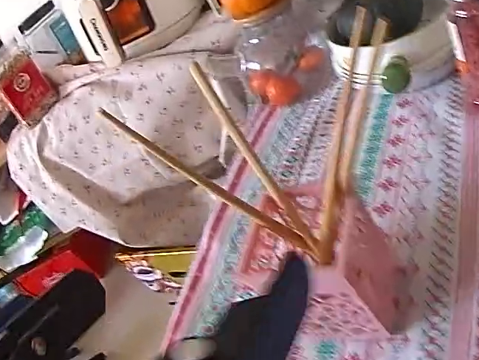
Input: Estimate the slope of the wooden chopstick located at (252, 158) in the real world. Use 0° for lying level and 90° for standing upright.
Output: 51 degrees
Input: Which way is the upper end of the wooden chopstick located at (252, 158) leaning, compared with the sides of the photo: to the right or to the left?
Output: Left
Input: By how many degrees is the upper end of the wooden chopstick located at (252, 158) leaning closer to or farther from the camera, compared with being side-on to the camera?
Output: Farther by 8 degrees
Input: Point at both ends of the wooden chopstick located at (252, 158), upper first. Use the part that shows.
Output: (191, 62) and (319, 250)
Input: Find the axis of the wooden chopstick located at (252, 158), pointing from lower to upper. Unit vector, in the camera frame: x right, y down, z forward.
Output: x=-0.58, y=-0.81, z=0.10
